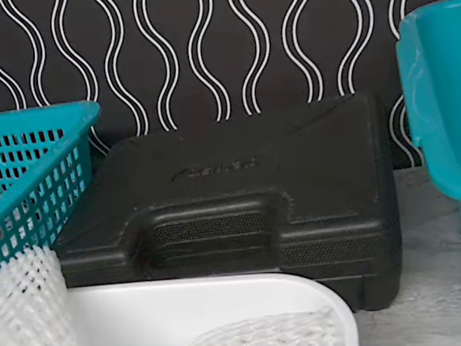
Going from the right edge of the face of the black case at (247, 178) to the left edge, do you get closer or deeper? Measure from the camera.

Deeper

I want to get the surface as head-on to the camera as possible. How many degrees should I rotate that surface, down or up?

Turn it 64° down

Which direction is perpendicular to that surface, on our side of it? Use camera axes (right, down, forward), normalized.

[-0.21, -0.88, -0.42]

